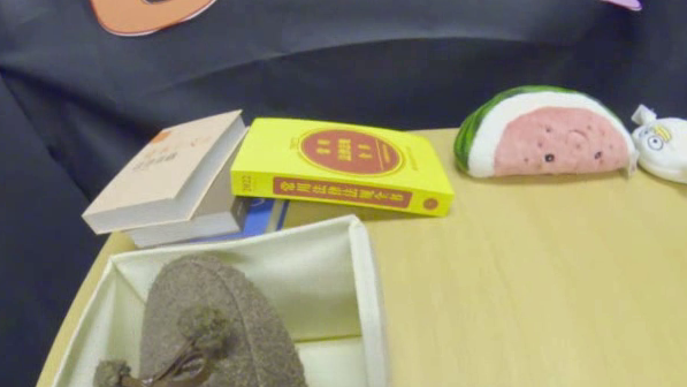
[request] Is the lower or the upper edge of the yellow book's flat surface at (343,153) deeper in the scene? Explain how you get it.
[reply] Normal (right, down, forward): (0.15, -0.79, -0.60)
Result: upper
